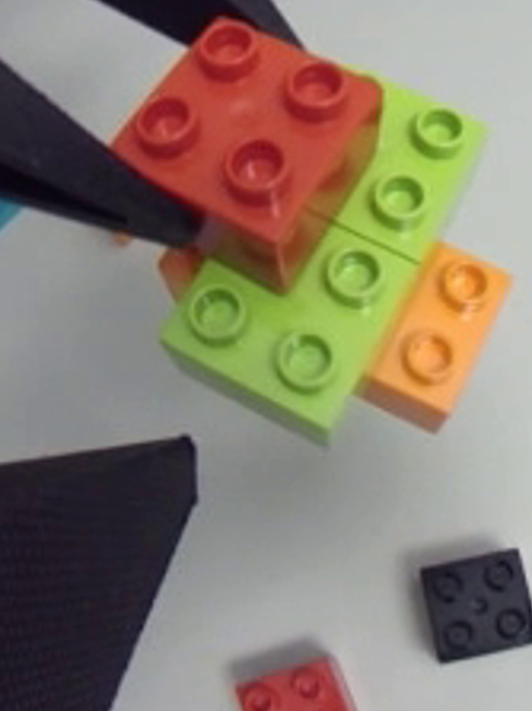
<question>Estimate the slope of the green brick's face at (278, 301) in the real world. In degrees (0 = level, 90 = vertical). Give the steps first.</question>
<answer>Normal (right, down, forward): [-0.11, -0.29, -0.95]
Up: [-0.25, -0.44, -0.86]
Result: 13 degrees.</answer>
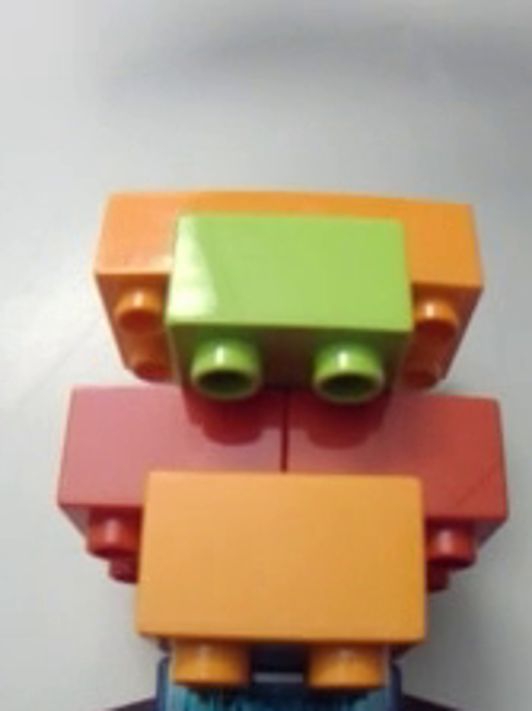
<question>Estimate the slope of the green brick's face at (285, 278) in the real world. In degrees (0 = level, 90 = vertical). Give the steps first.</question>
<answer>Normal (right, down, forward): [0.02, -0.49, -0.87]
Up: [0.01, -0.51, -0.86]
Result: 2 degrees.</answer>
